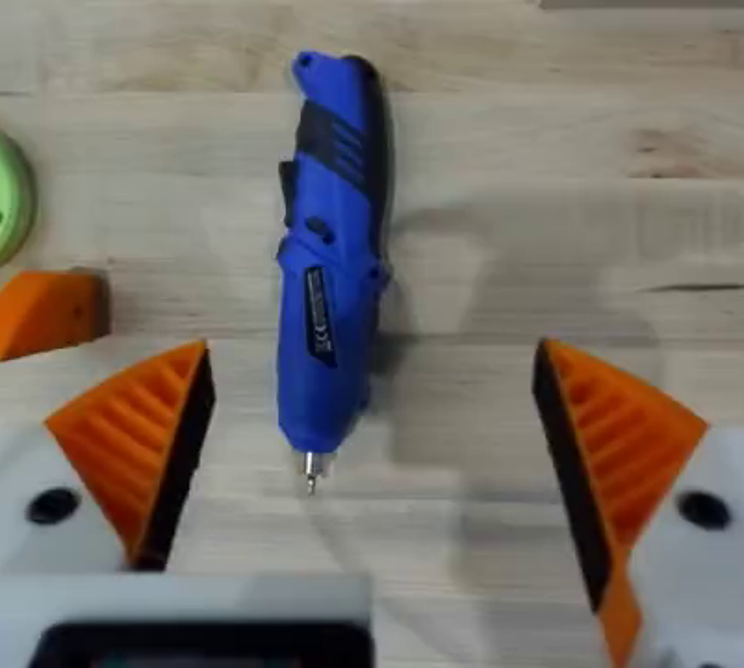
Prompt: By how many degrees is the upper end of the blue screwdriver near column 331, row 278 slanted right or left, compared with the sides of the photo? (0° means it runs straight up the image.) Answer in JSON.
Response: {"direction": "right", "degrees": 5}

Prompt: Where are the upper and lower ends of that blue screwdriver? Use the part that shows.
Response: column 352, row 55 and column 311, row 492

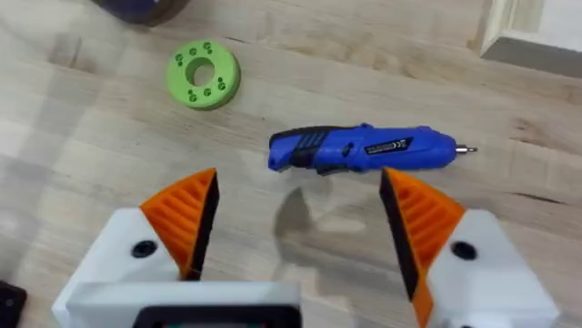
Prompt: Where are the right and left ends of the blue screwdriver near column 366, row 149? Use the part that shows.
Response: column 476, row 148 and column 268, row 149

